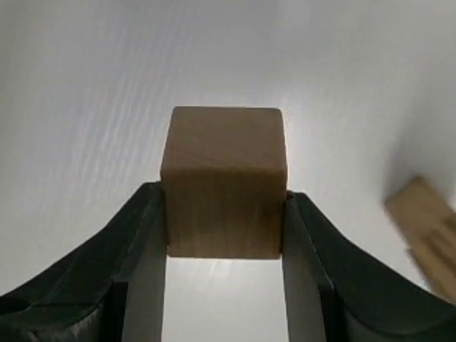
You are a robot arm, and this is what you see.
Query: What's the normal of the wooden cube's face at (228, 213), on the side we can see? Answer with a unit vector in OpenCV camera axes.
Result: (0.03, 0.47, -0.88)
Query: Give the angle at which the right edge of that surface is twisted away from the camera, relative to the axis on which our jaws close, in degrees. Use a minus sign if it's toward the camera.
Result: 1
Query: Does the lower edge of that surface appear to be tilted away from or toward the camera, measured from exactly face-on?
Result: away from the camera
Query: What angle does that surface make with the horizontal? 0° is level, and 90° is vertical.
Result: 10°
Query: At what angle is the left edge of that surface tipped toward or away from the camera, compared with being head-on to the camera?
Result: 2° toward the camera
